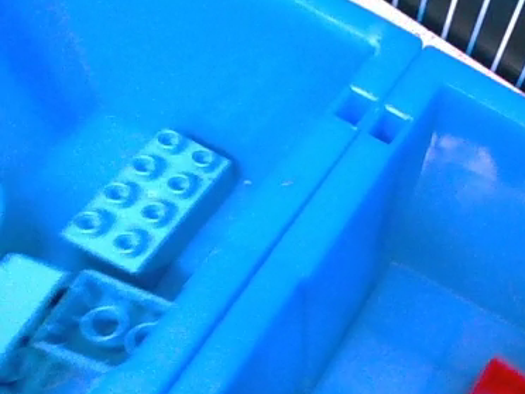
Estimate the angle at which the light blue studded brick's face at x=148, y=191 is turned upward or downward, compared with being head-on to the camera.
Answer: Up by 34°.
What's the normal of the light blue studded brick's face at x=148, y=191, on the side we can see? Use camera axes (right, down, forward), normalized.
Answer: (-0.01, -0.55, -0.84)
